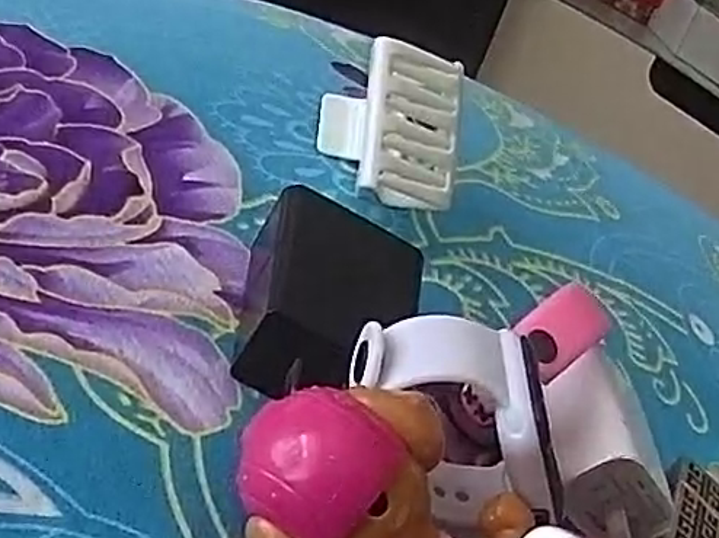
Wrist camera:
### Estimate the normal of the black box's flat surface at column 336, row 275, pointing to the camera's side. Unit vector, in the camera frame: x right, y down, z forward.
(0.46, -0.65, -0.61)

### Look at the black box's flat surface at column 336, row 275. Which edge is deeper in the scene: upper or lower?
the upper edge

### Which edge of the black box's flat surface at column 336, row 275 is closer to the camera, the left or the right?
the left edge

